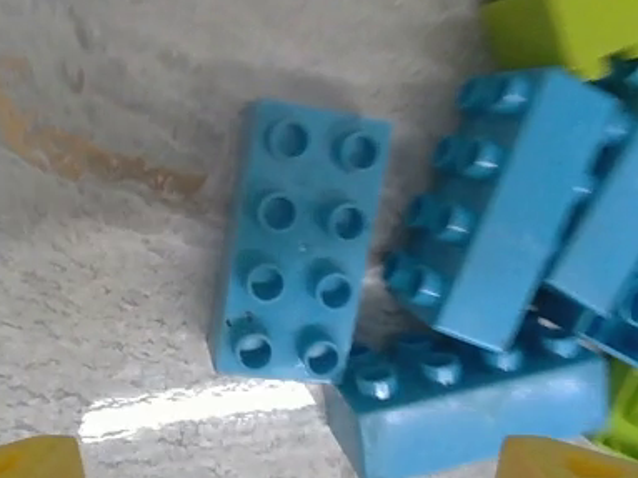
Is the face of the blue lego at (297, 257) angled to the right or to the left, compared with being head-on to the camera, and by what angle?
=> right by 14°
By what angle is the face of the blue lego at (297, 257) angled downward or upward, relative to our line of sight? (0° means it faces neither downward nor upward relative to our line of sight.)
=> down by 12°
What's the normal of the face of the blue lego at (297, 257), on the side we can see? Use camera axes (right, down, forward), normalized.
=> x=0.27, y=0.17, z=-0.95
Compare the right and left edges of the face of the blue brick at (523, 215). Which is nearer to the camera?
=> left
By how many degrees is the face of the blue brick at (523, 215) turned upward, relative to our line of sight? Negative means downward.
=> -10
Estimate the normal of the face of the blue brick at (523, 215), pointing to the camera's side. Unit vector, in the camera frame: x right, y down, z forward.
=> x=0.24, y=0.18, z=-0.95
